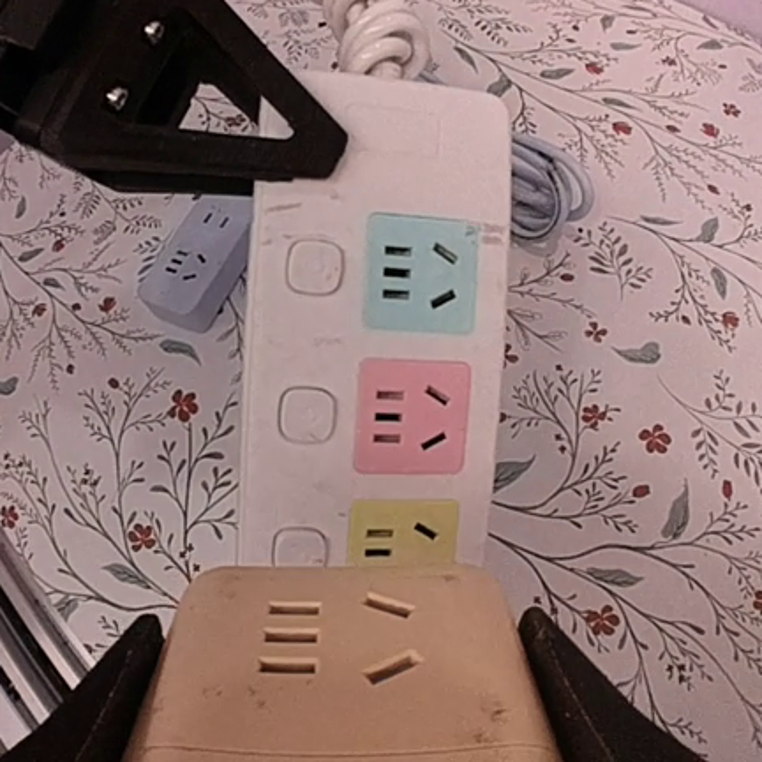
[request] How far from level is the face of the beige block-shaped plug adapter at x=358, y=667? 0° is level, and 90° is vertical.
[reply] 44°
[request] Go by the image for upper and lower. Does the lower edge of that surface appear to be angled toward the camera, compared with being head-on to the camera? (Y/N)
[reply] Y
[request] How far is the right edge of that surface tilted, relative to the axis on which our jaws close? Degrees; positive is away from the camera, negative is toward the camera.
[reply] 0
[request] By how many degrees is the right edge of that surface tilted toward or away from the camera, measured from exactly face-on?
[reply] 0°
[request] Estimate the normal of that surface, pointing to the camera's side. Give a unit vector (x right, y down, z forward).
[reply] x=0.00, y=-0.94, z=-0.35
